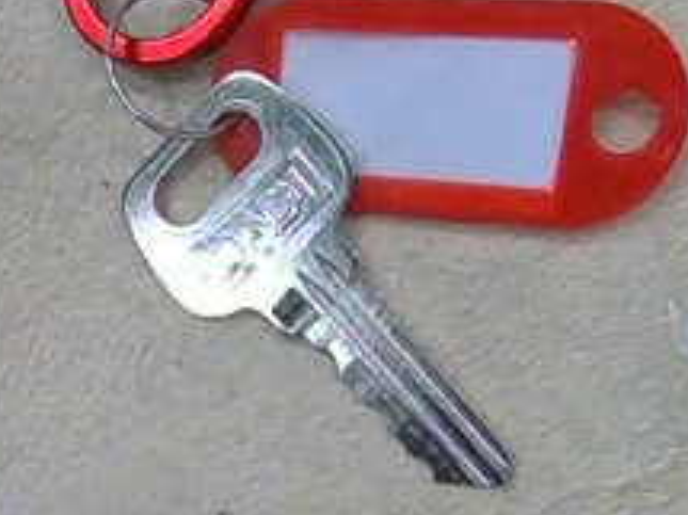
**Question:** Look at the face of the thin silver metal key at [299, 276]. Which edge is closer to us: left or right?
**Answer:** Right.

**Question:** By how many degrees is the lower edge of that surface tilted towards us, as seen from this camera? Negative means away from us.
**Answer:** -5

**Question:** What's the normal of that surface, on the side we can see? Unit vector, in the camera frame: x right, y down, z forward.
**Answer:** x=-0.19, y=0.07, z=-0.98

